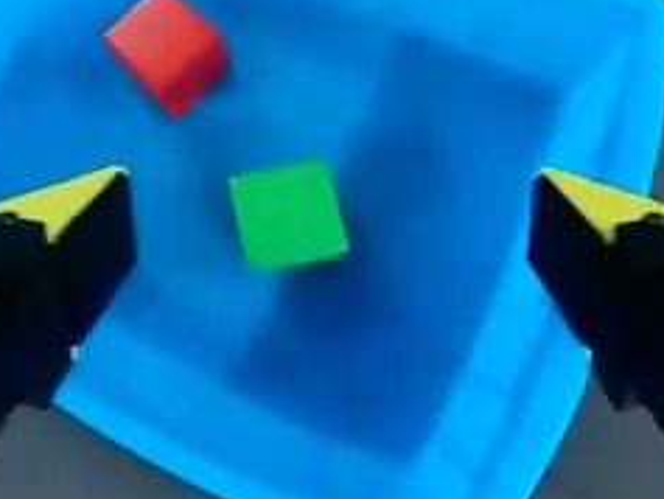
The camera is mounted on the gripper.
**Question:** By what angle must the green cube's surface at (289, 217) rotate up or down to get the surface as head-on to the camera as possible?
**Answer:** Turn it 4 degrees down.

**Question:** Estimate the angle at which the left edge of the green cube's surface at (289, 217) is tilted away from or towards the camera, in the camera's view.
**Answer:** 0 degrees.

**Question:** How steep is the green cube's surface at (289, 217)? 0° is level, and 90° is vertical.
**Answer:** 6 degrees.

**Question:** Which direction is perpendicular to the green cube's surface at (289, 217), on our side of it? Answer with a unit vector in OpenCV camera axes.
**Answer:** [0.07, -0.02, -1.00]

